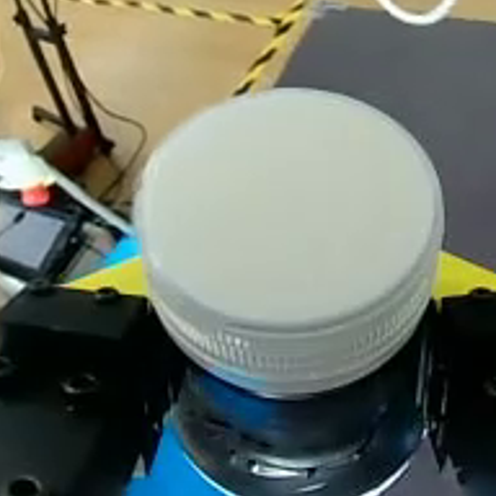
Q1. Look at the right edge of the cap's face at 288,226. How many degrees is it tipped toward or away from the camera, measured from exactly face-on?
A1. 4° toward

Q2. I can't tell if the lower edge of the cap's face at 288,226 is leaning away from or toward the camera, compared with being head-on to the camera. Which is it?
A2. toward

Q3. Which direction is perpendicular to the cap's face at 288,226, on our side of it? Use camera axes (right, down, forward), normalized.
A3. (-0.12, -0.41, -0.91)

